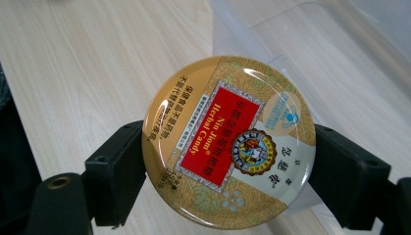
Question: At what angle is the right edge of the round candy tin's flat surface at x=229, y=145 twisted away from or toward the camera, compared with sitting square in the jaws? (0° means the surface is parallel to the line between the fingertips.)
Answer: toward by 2 deg

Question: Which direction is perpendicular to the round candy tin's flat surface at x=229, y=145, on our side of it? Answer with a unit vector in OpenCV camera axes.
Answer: x=-0.01, y=-0.12, z=-0.99

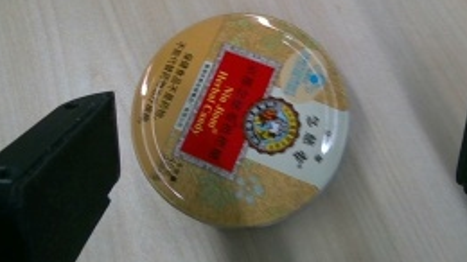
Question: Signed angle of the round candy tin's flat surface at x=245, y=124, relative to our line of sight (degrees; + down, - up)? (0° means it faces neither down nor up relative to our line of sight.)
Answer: -11

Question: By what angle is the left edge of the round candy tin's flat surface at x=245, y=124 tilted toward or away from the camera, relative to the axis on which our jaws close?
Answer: away by 4 deg

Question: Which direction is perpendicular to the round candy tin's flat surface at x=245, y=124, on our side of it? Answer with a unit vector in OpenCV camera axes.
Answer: x=-0.10, y=-0.18, z=-0.98

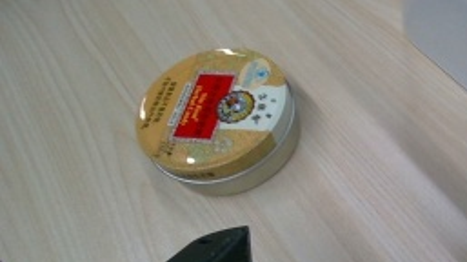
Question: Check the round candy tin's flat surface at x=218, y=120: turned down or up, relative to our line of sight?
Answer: up

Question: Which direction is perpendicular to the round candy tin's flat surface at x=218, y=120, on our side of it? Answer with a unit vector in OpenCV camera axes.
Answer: x=-0.38, y=-0.59, z=-0.71

